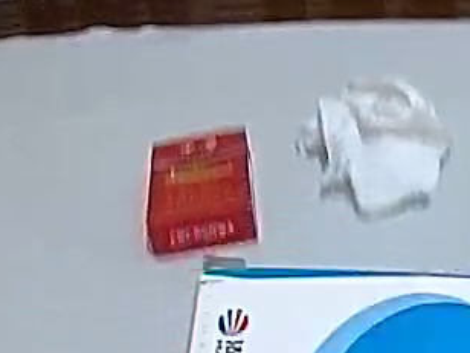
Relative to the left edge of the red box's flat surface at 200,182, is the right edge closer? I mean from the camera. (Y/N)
Y
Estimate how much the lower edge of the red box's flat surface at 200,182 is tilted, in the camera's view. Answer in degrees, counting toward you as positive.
59
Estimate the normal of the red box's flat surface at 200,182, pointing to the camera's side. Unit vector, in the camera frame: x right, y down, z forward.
[-0.18, -0.84, -0.51]
